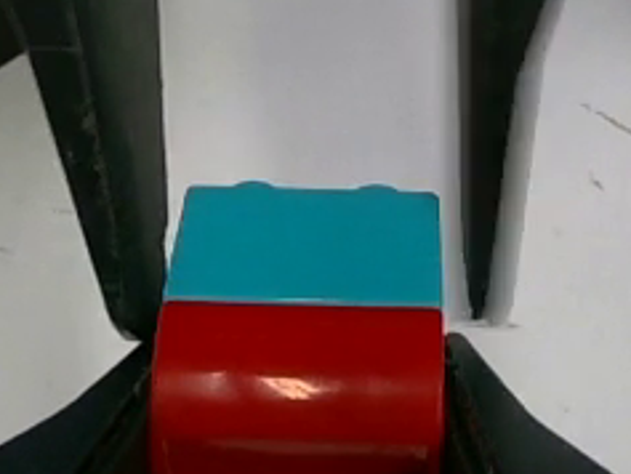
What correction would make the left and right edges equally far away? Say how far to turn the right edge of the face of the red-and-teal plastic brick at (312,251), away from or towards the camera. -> turn it 1 deg away from the camera
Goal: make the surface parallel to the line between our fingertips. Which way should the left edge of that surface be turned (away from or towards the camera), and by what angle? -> 0 deg
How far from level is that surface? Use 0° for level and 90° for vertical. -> 3 deg
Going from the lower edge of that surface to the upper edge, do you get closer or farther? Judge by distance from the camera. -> farther
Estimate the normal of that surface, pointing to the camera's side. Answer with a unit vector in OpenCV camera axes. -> x=-0.02, y=-0.63, z=-0.78
